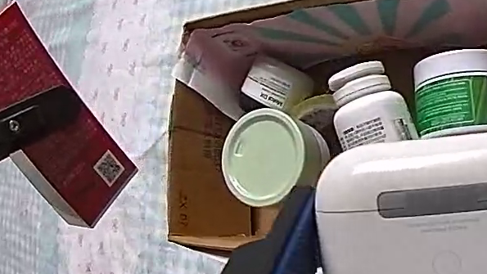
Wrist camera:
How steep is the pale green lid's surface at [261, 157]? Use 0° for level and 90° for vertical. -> 3°
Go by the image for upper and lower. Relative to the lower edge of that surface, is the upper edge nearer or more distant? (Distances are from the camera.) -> more distant
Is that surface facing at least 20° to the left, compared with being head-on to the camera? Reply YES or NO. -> YES
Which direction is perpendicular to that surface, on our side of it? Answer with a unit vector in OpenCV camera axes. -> (-0.58, -0.20, -0.79)
